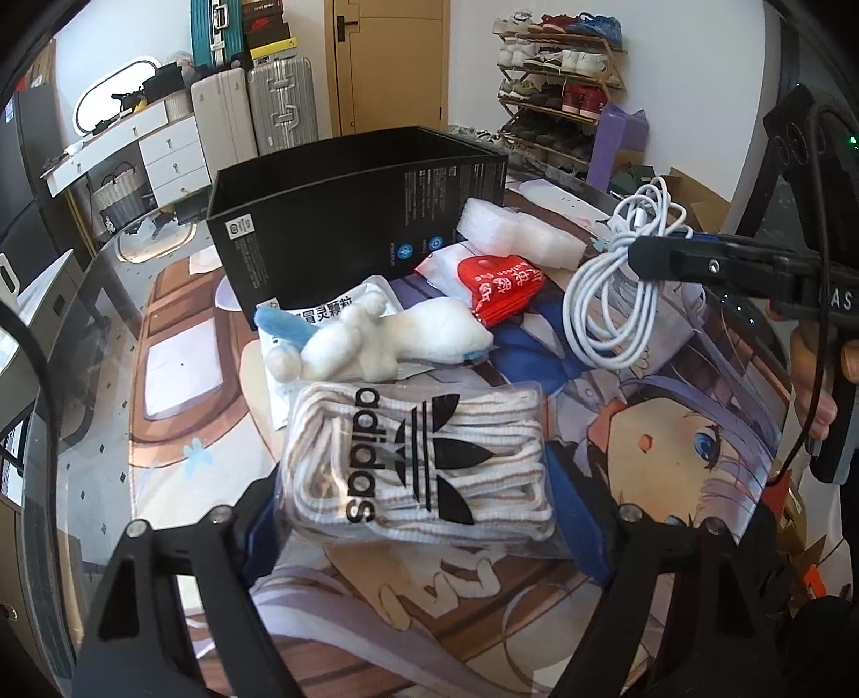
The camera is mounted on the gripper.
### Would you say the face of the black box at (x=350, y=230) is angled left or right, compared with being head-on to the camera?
right

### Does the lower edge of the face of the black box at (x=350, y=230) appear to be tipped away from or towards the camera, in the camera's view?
away

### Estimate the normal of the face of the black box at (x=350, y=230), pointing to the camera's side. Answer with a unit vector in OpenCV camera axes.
[0.50, 0.65, -0.58]

